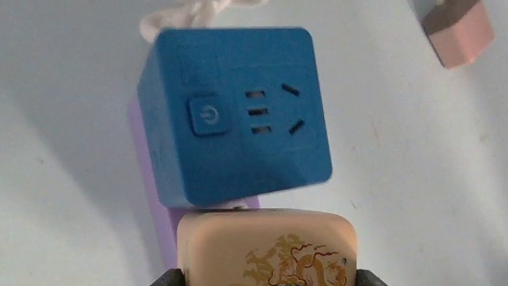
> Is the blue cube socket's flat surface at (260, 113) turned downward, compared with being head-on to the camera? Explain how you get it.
Normal (right, down, forward): x=0.37, y=-0.14, z=-0.92
Result: Nope.
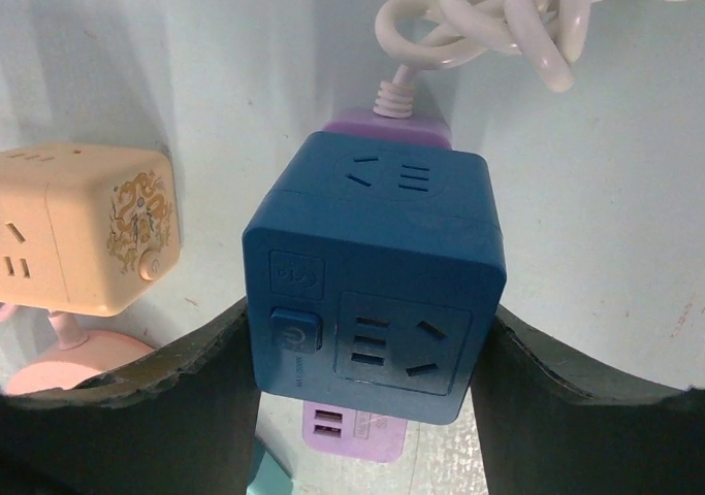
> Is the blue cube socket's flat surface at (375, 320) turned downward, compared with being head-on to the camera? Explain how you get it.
Normal (right, down, forward): x=-0.17, y=0.49, z=-0.86
Result: Yep.
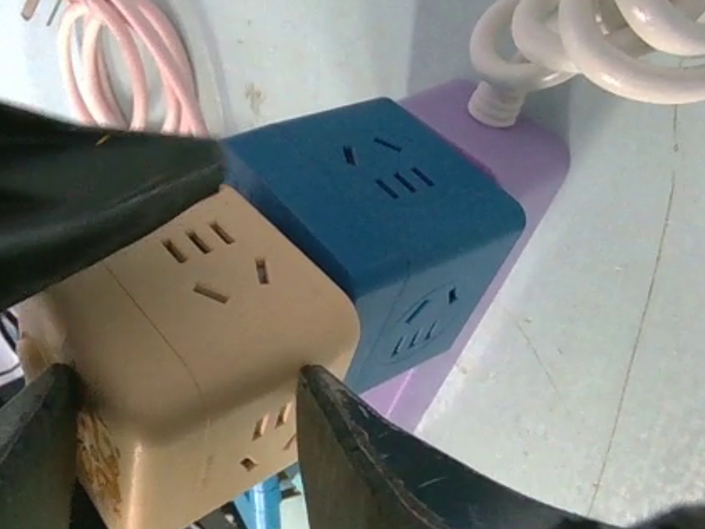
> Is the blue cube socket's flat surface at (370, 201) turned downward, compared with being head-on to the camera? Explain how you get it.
Normal (right, down, forward): x=0.28, y=-0.65, z=-0.71
Result: Nope.
